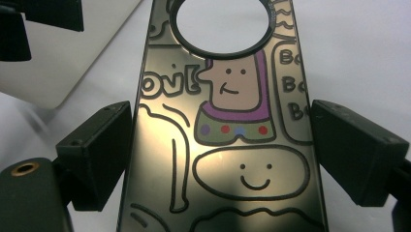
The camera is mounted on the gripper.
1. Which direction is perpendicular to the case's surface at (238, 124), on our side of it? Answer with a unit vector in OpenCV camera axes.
x=-0.08, y=-0.32, z=-0.94
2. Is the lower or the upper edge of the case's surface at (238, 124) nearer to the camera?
The lower edge.
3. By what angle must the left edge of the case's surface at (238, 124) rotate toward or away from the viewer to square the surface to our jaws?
Turn it 5 degrees toward the viewer.
